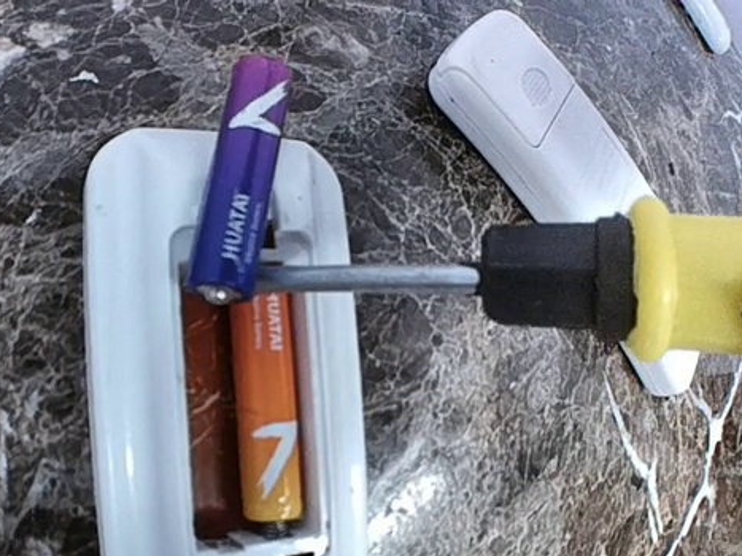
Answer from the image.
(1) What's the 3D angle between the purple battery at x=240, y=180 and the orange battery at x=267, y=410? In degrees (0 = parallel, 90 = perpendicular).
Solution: 14°.
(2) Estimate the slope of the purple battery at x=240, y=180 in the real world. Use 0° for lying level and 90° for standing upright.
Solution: 1°.
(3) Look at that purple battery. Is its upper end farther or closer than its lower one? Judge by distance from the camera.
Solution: Farther.
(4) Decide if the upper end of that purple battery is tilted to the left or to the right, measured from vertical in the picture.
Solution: Right.
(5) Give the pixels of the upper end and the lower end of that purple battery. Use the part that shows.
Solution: x=265, y=56 and x=215, y=303
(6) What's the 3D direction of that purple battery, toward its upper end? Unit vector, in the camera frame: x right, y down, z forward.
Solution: (0.12, -0.93, 0.35)
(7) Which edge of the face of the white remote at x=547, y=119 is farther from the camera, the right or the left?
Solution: Right.
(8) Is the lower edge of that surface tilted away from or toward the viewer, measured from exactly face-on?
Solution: Toward.
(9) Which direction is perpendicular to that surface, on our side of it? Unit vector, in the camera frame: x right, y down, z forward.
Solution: (0.51, -0.25, -0.82)
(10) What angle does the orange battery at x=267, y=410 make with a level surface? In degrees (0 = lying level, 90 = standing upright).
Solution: 2°.
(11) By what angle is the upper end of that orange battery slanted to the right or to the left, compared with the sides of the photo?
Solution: Left by 3°.
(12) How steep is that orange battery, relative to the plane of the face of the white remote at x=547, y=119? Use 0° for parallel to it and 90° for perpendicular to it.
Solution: 1°.
